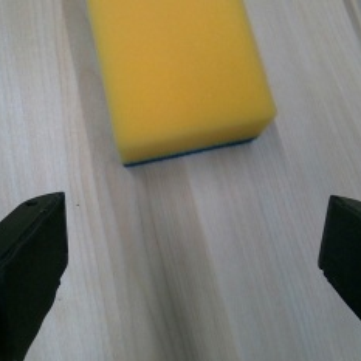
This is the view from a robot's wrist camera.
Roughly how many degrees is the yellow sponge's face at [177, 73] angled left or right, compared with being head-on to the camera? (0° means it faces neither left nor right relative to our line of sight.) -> 5° right.
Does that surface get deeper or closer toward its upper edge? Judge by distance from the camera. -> Deeper.
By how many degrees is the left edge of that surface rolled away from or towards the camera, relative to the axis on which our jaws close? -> 2° towards.
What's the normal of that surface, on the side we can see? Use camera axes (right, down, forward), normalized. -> (0.09, -0.16, -0.98)
